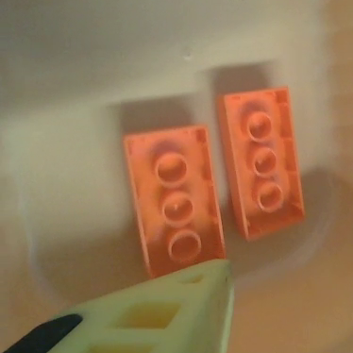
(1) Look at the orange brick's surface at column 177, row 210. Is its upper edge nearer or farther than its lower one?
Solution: Nearer.
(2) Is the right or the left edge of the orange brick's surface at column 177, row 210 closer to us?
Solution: The left edge.
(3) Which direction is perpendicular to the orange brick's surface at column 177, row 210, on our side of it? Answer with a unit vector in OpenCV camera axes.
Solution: [0.20, 0.14, -0.97]
